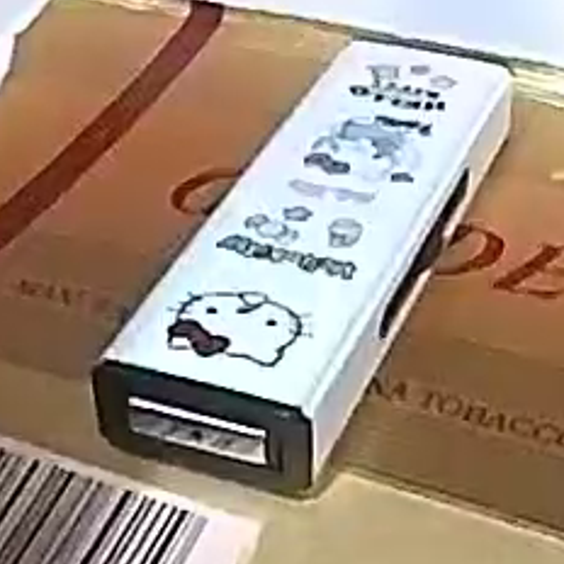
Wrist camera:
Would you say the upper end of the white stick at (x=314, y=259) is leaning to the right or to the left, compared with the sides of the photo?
Right

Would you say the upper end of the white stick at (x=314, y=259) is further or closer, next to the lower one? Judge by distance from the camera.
Further

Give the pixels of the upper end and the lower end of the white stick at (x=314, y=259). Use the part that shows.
(x=461, y=36) and (x=168, y=484)

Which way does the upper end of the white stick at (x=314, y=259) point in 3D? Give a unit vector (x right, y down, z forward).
(0.39, -0.59, 0.71)

